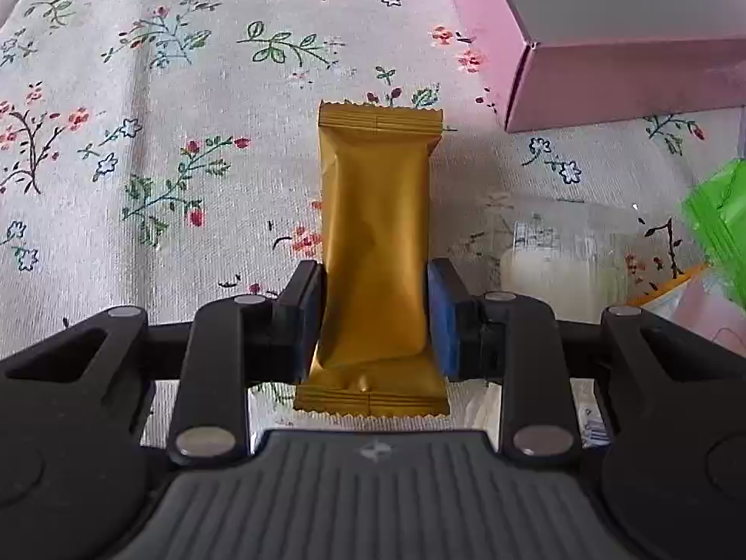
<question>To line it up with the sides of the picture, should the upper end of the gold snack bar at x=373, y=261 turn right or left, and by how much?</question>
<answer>0 degrees</answer>
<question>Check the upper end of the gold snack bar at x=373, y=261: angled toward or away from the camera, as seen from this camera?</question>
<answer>away</answer>
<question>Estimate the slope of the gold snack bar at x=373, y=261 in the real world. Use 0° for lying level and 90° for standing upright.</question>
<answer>0 degrees</answer>
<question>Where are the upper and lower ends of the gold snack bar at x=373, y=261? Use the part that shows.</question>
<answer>x=374, y=103 and x=372, y=417</answer>
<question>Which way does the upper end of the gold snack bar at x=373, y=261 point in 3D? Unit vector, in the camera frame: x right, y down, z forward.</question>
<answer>x=0.01, y=-0.92, z=0.38</answer>
